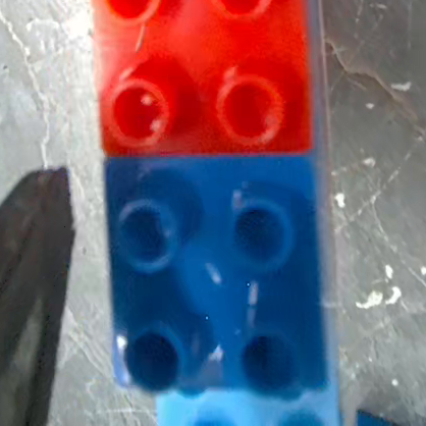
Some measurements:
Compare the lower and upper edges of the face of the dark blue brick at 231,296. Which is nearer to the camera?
upper

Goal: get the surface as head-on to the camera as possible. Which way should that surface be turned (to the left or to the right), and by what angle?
turn it right by 8 degrees

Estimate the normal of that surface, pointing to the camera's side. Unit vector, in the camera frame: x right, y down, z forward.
[-0.14, 0.46, -0.88]

